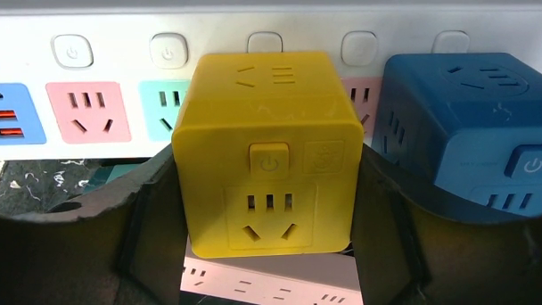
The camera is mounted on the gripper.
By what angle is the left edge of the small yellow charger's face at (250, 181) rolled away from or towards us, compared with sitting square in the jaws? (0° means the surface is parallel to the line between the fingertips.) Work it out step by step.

Normal (right, down, forward): x=0.03, y=0.58, z=-0.82
Line between the fingertips: x=1.00, y=-0.01, z=-0.01
Result: towards us by 2 deg

